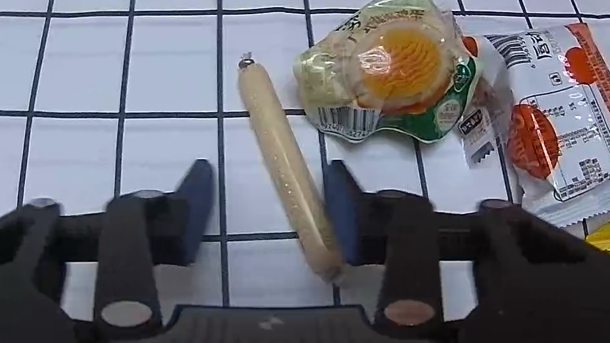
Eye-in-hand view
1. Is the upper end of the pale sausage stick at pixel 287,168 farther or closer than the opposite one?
Farther.
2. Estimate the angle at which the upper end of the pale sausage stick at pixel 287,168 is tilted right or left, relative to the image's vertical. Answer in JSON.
{"direction": "left", "degrees": 22}
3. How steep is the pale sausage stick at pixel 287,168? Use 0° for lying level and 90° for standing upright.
2°.
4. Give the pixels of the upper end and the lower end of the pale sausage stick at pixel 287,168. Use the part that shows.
243,56 and 332,280
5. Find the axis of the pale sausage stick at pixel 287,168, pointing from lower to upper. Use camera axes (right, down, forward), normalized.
[-0.37, -0.90, 0.23]
